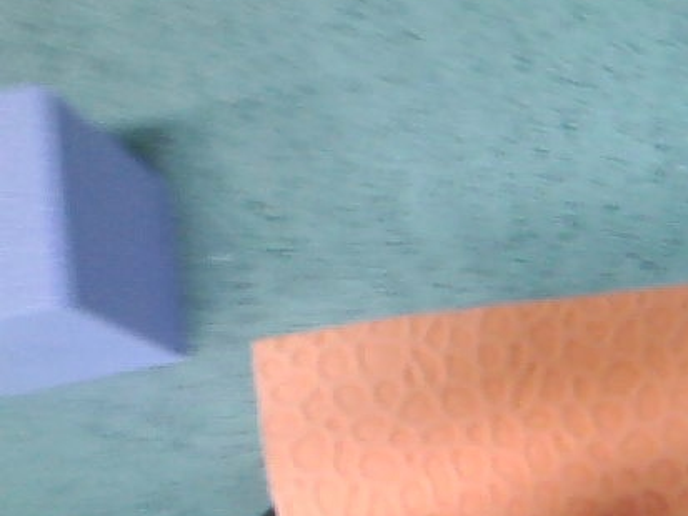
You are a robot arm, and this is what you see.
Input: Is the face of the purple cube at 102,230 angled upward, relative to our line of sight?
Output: yes
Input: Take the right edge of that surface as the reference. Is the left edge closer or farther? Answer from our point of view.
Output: closer
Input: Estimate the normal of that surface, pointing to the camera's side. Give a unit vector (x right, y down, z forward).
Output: (0.95, -0.22, -0.22)
